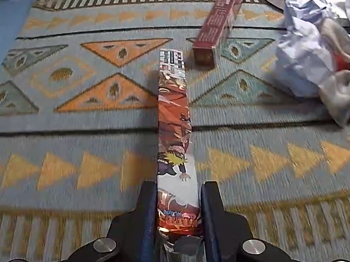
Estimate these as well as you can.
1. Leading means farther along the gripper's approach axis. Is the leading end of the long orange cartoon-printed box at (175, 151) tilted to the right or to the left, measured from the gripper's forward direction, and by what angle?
left by 2 degrees
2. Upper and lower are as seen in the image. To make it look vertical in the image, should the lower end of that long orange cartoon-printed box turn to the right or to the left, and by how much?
turn it left by 3 degrees
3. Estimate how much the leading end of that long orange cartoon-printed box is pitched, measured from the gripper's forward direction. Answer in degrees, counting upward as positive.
22
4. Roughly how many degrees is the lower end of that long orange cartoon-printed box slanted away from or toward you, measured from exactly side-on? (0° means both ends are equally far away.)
toward by 54 degrees
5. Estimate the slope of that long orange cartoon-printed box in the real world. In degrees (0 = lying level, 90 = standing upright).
11 degrees
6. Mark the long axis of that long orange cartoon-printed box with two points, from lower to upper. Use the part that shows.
(182, 254) and (169, 48)
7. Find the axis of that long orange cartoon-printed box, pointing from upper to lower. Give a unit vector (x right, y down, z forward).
x=0.04, y=0.65, z=-0.76
